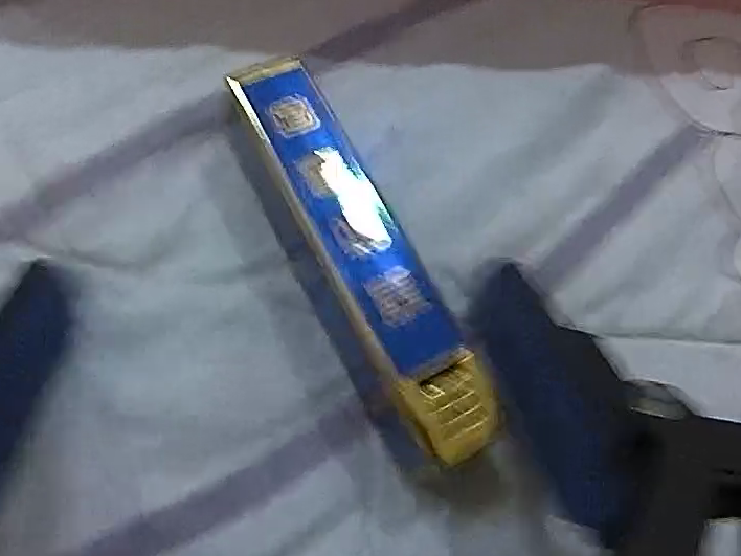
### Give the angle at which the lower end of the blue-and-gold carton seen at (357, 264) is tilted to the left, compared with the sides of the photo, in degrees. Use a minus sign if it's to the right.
-27

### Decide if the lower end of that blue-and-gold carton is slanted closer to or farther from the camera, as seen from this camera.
Closer.

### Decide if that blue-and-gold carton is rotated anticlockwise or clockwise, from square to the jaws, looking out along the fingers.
Anticlockwise.

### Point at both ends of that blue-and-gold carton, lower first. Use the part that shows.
(459, 463) and (254, 64)

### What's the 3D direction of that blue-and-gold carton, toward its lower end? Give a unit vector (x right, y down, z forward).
[0.45, 0.88, -0.14]

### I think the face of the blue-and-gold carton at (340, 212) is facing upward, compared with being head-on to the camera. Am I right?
Yes.

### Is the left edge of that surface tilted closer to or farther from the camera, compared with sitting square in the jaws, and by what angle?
Closer by 1°.

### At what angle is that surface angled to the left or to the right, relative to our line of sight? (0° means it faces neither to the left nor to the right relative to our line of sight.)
Right by 8°.

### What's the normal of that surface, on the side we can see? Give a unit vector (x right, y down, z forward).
[0.17, -0.33, -0.93]

